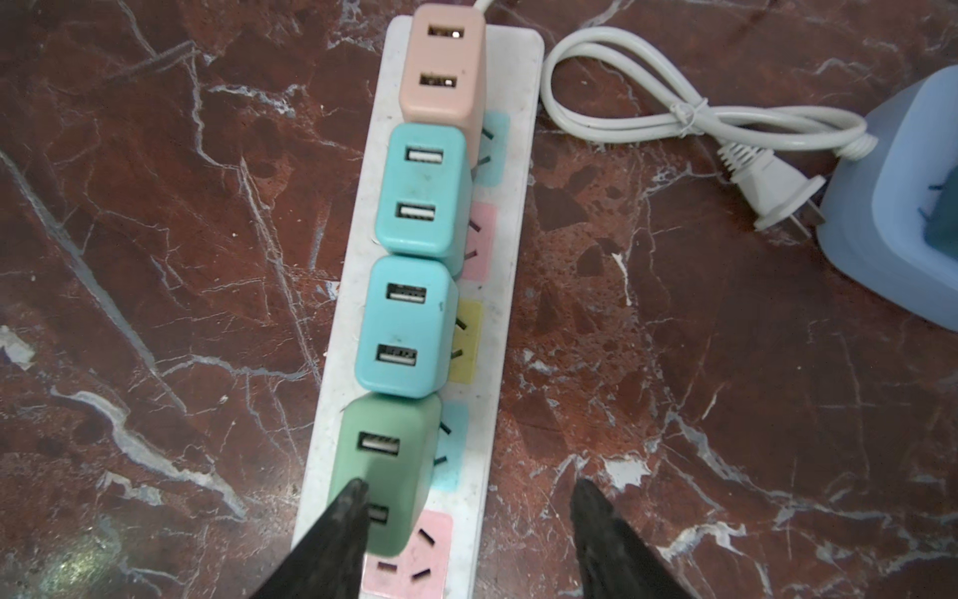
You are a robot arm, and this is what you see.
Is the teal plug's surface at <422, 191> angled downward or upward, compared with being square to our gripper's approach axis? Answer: upward
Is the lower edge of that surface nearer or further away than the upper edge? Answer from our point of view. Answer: nearer
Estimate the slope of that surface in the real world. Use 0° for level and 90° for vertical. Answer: 1°
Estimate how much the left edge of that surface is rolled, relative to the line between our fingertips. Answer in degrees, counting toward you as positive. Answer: -4
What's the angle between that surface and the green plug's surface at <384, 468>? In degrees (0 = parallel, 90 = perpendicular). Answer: 2°
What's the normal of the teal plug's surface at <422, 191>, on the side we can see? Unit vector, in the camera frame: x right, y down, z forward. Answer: [-0.02, -0.13, -0.99]
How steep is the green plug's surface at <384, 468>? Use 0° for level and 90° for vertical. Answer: 1°
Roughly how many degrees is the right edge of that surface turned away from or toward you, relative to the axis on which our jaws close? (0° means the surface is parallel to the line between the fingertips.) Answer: 2° toward me
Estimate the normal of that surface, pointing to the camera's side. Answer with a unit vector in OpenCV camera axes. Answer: [0.02, -0.14, -0.99]
